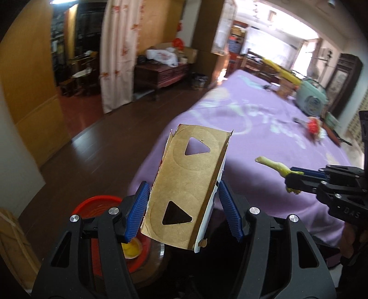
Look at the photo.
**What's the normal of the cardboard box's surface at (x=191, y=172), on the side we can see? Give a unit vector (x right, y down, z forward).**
(-0.25, -0.50, -0.83)

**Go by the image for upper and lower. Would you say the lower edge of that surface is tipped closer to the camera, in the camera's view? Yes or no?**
yes

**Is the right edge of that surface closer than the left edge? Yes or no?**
yes

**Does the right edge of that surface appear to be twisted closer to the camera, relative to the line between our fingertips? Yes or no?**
yes

